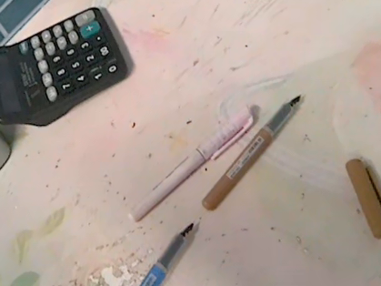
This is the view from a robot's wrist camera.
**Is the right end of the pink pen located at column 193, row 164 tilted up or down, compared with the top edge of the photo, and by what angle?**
40 degrees up

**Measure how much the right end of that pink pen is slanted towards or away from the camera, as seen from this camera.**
6 degrees away from the camera

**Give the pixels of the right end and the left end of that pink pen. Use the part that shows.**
column 255, row 112 and column 130, row 216

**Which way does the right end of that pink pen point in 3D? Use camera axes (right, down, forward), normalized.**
(0.79, -0.61, 0.11)

